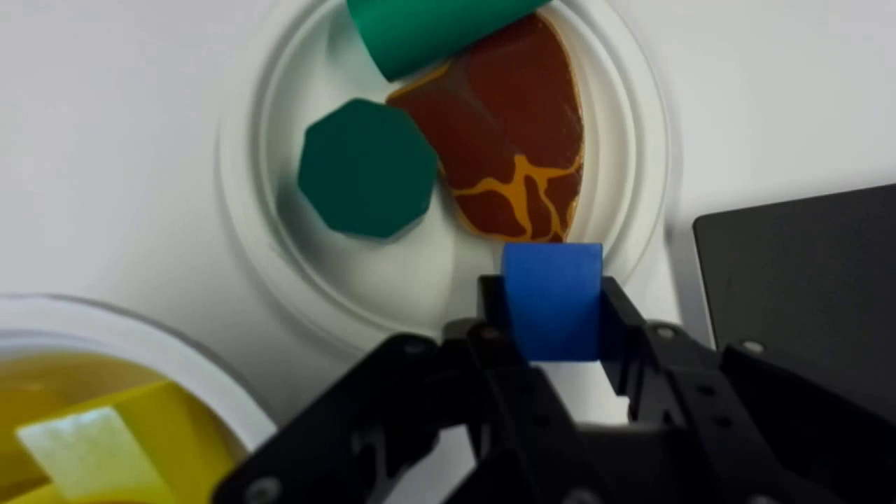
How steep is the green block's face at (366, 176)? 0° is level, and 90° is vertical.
6 degrees.

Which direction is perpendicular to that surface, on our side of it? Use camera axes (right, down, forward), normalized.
x=0.01, y=0.04, z=-1.00

